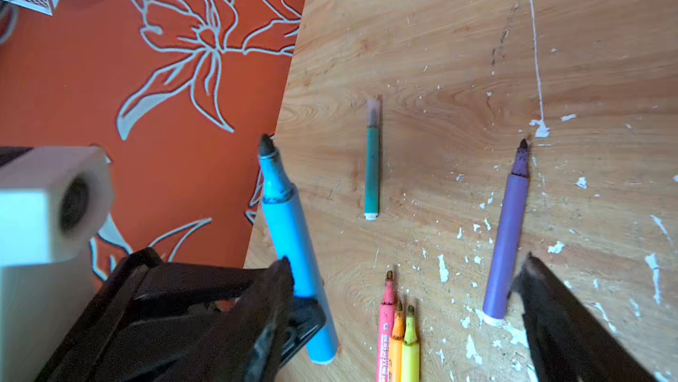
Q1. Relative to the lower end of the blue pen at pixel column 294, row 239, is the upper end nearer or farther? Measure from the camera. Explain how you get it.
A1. Ends: upper column 255, row 137; lower column 339, row 356
Axis, lower to upper (right, down, forward): x=-0.29, y=-0.80, z=-0.52
Result: Nearer.

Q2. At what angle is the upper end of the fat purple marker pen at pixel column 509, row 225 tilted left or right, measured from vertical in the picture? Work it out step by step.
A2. Ends: upper column 525, row 139; lower column 491, row 323
Result: 10 degrees right.

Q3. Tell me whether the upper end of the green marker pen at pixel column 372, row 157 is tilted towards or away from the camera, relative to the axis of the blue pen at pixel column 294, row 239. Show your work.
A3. Ends: upper column 374, row 98; lower column 371, row 220
Axis, lower to upper (right, down, forward): x=0.04, y=-0.99, z=0.15
Other ends: upper column 255, row 137; lower column 339, row 356
Other axis, lower to upper: x=-0.29, y=-0.80, z=-0.52
Result: Away.

